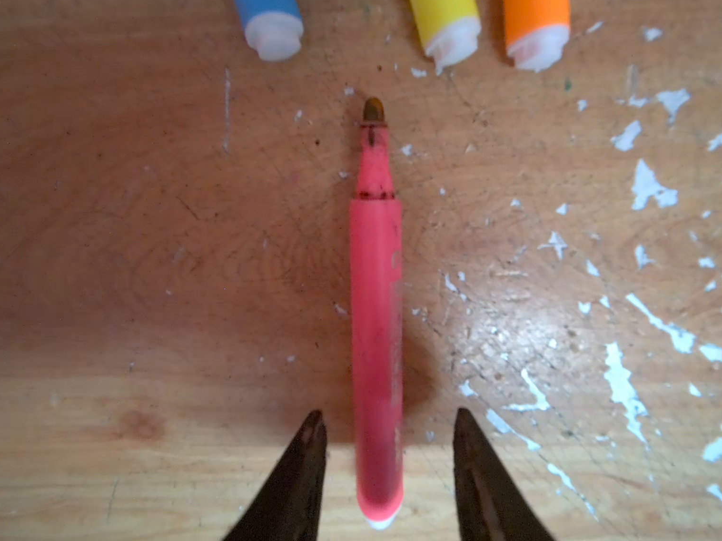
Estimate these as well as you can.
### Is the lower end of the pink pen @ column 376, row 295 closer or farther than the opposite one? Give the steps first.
Ends: lower column 379, row 529; upper column 374, row 98
Axis, upper to lower (right, down, forward): [0.02, 0.98, 0.21]
Result: farther

